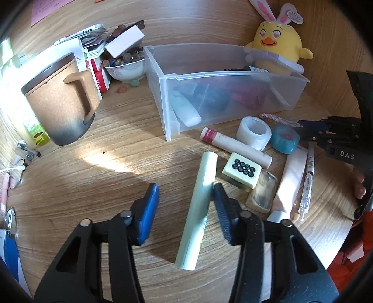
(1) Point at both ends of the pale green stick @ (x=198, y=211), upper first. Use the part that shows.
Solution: (x=210, y=151) and (x=183, y=269)
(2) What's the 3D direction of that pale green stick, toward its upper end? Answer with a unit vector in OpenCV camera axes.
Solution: x=0.24, y=-0.77, z=0.59
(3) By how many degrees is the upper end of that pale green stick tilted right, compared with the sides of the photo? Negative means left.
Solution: 13
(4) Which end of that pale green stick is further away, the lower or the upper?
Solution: Upper.
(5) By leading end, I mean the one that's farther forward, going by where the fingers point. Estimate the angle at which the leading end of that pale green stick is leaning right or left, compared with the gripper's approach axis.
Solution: Right by 17 deg.
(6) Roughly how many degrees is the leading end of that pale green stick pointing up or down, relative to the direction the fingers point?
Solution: Up by 38 deg.
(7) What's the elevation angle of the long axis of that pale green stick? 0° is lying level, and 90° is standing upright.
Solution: 0 deg.
